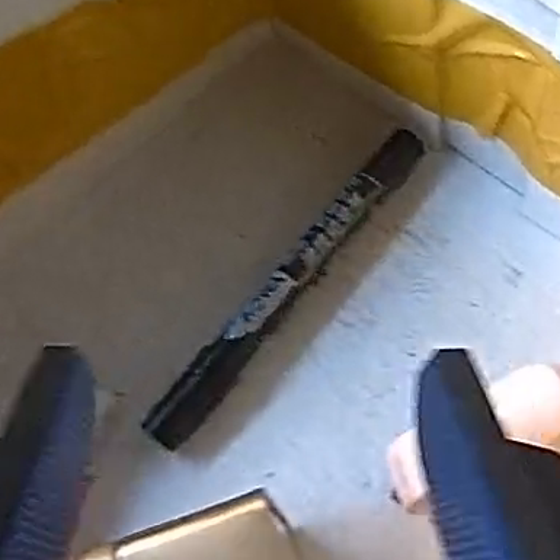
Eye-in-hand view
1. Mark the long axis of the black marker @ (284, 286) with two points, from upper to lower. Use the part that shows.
(411, 131) and (155, 439)
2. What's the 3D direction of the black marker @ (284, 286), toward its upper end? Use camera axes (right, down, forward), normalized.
x=0.62, y=-0.74, z=0.27
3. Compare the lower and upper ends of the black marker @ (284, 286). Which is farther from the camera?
upper
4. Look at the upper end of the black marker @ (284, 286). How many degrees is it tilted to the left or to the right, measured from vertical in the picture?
right by 40°
